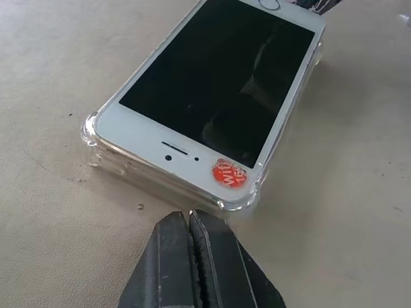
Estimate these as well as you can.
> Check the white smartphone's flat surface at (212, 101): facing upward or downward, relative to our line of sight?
up
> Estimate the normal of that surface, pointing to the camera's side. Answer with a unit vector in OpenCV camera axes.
(0.23, -0.57, -0.79)
